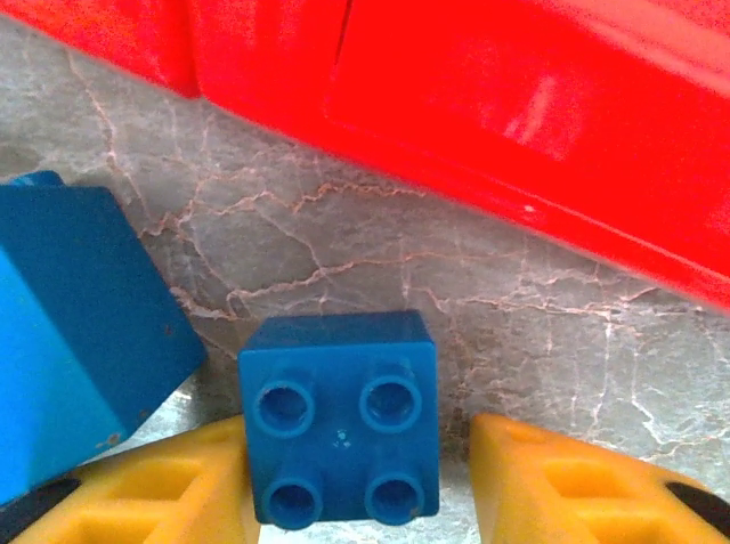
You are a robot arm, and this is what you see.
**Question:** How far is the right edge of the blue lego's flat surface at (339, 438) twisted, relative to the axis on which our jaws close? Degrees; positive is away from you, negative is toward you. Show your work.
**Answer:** Normal (right, down, forward): (-0.01, 0.14, -0.99)
Line between the fingertips: (1.00, 0.00, -0.01)
Result: 0

